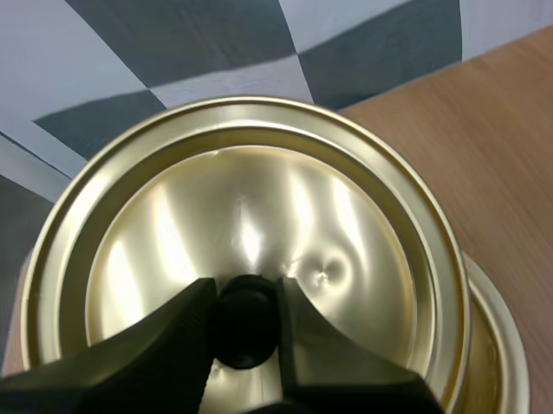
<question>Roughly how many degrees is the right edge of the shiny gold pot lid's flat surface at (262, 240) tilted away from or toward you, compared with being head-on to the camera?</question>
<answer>4 degrees toward</answer>
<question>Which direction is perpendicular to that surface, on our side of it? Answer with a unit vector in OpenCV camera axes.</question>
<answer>(-0.03, -0.15, -0.99)</answer>
